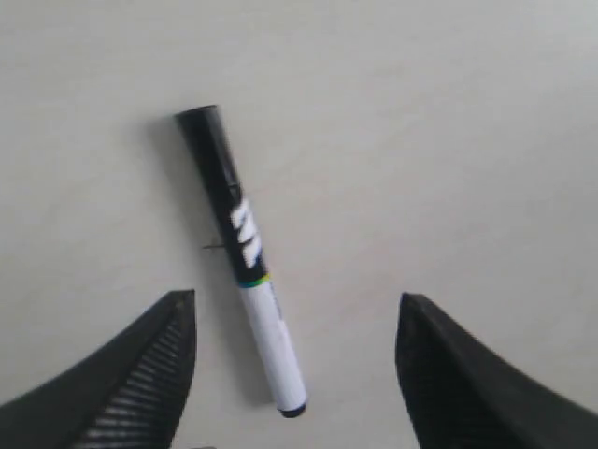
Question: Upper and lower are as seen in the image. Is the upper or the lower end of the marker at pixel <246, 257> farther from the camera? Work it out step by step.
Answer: Ends: upper <197, 108>; lower <297, 416>
Axis, lower to upper (right, down, forward): x=-0.25, y=-0.91, z=-0.34
Result: Lower.

